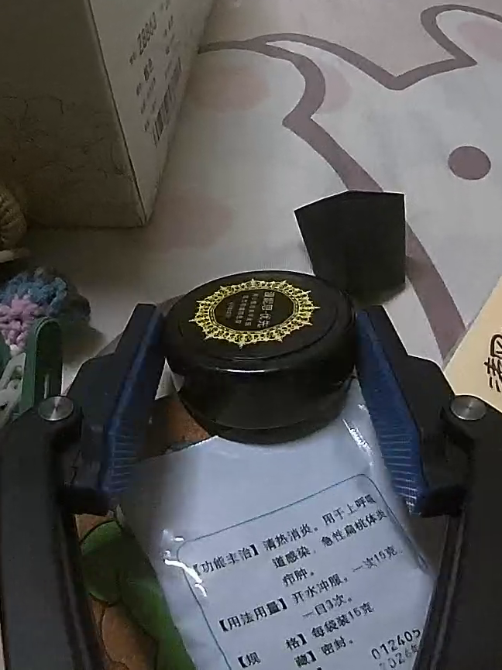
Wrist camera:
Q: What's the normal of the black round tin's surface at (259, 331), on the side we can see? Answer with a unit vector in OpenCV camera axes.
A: x=-0.06, y=-0.77, z=-0.64
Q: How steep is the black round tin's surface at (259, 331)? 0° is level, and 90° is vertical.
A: 21 deg
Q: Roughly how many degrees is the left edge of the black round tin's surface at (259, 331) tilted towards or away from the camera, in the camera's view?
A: away by 5 deg
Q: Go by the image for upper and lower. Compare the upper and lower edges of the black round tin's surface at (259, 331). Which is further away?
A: upper
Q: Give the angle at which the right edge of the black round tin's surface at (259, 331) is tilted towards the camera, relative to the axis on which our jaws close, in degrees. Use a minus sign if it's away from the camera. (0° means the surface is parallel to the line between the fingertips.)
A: 3
